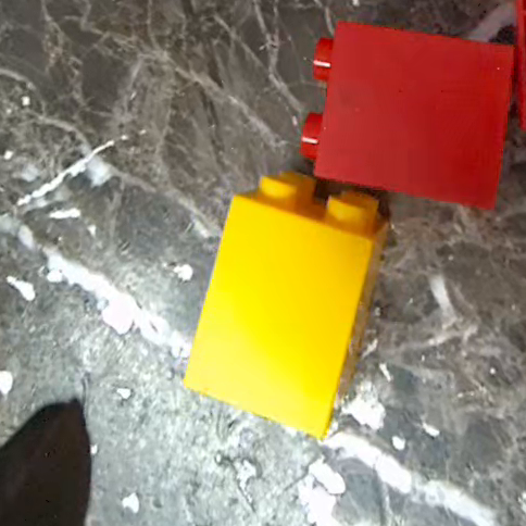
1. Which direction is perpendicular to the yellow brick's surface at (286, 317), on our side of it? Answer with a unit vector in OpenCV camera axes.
(-0.27, 0.17, -0.95)
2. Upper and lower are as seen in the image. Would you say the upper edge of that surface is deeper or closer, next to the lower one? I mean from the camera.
Closer.
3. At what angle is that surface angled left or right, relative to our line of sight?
Left by 14°.
